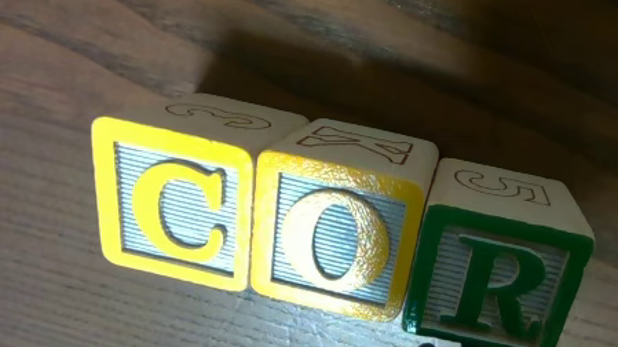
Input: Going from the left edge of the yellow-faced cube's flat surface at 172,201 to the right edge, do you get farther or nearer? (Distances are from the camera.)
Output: nearer
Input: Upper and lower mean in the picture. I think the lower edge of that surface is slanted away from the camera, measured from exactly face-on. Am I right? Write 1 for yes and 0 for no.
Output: 1
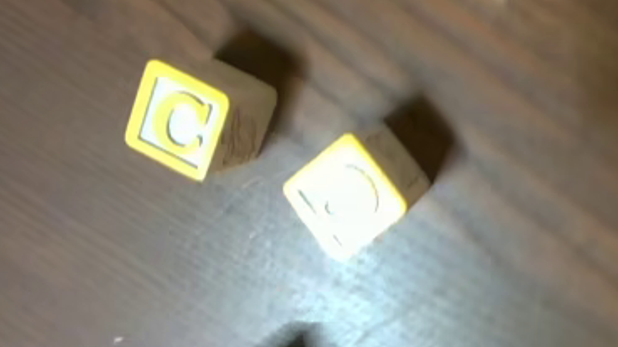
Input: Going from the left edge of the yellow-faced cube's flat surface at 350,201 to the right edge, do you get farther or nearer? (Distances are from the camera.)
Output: nearer
